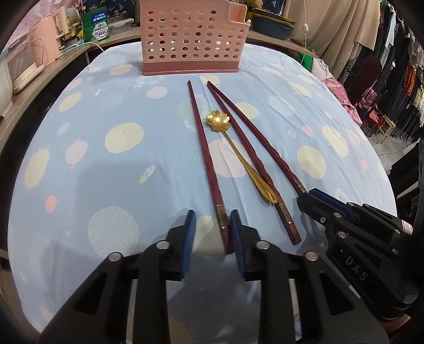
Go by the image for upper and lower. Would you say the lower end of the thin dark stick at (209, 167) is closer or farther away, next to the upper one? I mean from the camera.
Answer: Closer.
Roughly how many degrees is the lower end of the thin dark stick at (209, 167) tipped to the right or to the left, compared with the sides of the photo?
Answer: 14° to the right.
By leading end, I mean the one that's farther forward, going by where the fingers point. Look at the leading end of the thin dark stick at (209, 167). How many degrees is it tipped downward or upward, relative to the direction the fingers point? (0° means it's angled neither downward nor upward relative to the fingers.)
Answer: 45° upward.
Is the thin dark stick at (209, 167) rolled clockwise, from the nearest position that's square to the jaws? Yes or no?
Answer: No.
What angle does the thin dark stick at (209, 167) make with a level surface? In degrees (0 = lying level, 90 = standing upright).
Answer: 0°.
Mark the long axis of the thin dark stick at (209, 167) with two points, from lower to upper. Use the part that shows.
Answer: (230, 253) and (188, 80)
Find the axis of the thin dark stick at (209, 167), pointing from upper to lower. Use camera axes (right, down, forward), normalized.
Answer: x=0.21, y=0.85, z=-0.48
